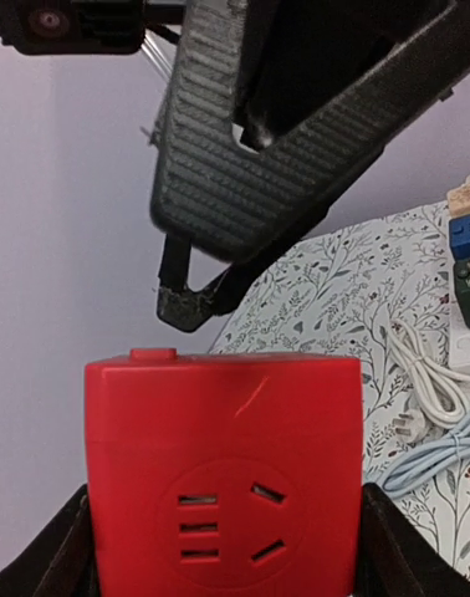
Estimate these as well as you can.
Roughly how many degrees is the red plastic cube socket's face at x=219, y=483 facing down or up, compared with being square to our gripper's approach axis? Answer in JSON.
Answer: {"direction": "up", "degrees": 32}
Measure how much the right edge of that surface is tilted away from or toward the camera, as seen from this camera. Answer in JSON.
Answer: {"direction": "away", "degrees": 5}
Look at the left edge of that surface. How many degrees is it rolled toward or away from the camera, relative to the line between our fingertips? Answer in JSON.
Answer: {"direction": "toward", "degrees": 6}
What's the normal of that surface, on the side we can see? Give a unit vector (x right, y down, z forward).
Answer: x=0.12, y=-0.11, z=-0.99
